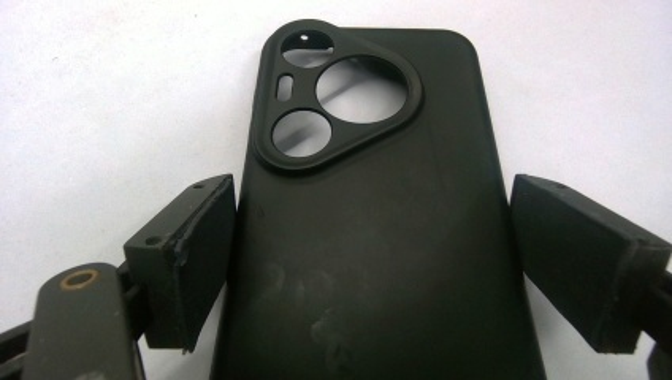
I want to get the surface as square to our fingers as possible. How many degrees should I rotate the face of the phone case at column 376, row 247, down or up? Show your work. Normal (right, down, forward): x=-0.02, y=-0.40, z=-0.92
Fingers: x=0.00, y=-0.30, z=0.95
Result: Turn it 41 deg down
